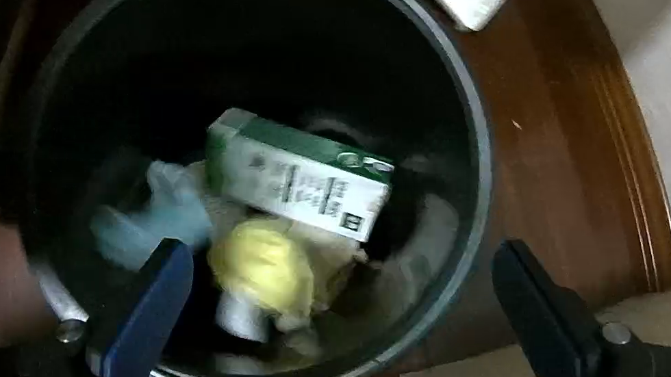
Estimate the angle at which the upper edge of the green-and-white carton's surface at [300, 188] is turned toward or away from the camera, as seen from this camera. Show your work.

Normal (right, down, forward): x=-0.10, y=0.27, z=-0.96
Result: 16° toward the camera

